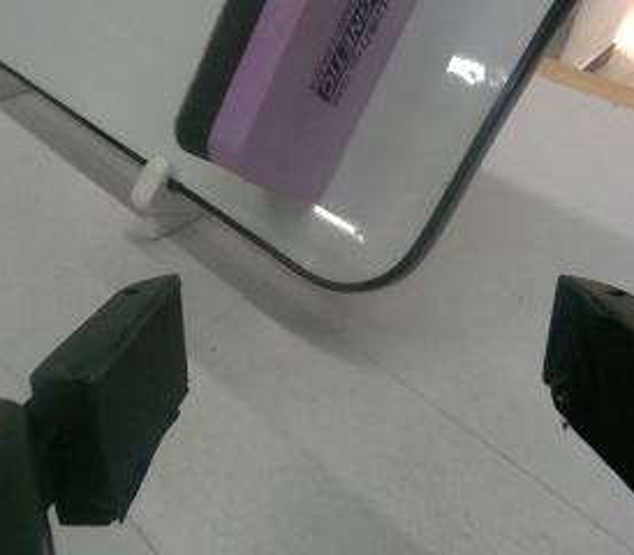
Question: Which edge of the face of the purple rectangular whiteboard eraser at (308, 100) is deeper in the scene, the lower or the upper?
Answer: Lower.

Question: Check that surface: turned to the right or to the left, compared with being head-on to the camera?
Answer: Right.

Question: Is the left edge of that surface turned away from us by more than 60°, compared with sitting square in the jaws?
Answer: No.

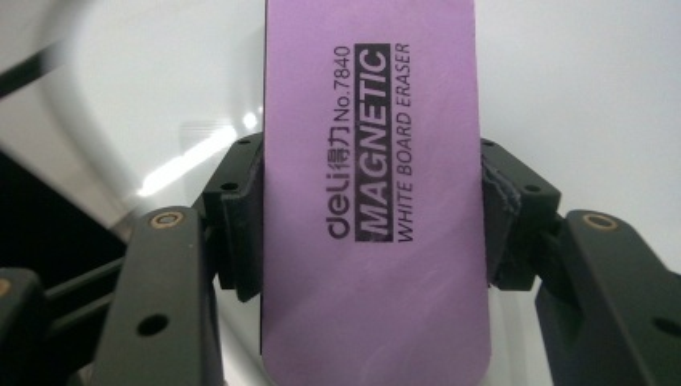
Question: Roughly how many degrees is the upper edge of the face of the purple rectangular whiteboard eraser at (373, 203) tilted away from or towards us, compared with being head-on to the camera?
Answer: Away by 3°.

